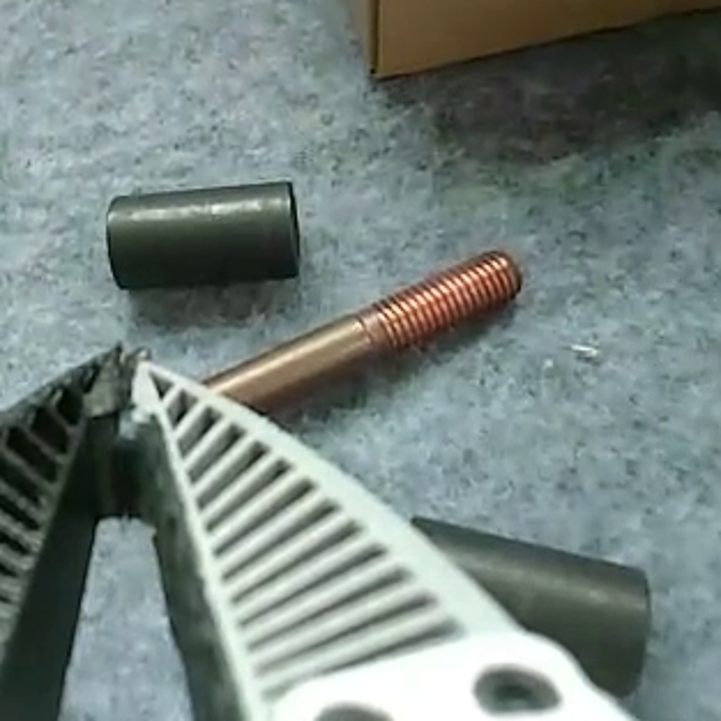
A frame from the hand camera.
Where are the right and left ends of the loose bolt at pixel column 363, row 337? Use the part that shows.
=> column 519, row 270 and column 213, row 402
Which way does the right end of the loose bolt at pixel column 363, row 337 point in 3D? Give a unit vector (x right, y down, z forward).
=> [0.89, -0.40, 0.24]
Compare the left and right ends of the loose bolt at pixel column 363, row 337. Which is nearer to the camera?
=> left
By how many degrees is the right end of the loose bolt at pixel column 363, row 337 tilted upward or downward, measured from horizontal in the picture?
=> up by 23°
